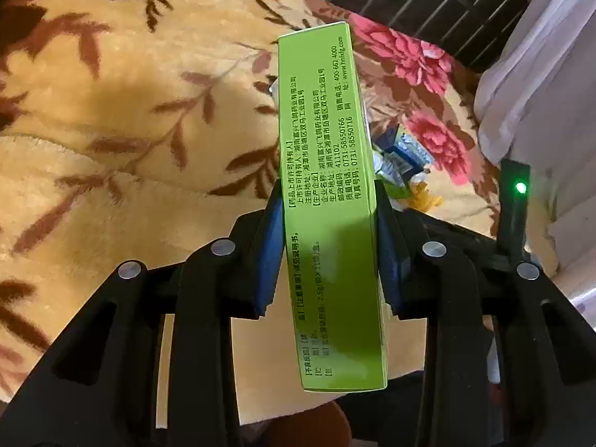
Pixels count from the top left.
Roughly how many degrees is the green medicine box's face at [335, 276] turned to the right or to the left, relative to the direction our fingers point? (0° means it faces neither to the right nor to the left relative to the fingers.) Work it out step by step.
Normal (right, down, forward): [-0.32, -0.06, -0.95]
Fingers: [0.08, -0.57, 0.81]
Result: To the left by 17°.

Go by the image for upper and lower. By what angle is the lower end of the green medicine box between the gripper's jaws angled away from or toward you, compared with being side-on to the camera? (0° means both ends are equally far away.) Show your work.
Ends: lower [344, 393]; upper [315, 23]
Axis, upper to lower (right, down, forward): [0.05, 1.00, -0.04]
Result: Toward me by 6°.

